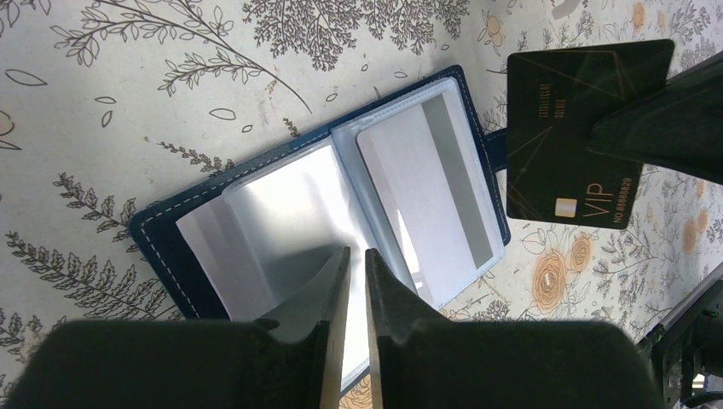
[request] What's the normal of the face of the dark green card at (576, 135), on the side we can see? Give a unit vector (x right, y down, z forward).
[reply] [-0.43, 0.54, -0.72]
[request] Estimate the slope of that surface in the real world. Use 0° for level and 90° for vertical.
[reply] 66°
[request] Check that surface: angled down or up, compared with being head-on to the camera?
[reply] Down
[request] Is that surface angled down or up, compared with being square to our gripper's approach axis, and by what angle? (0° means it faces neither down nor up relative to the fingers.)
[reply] Up by 13°
